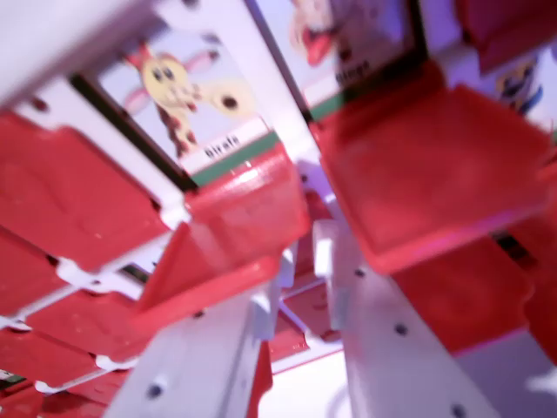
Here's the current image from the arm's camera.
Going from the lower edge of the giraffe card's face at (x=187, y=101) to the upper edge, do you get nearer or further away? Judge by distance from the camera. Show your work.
Normal (right, down, forward): (0.15, 0.65, -0.75)
Result: Nearer
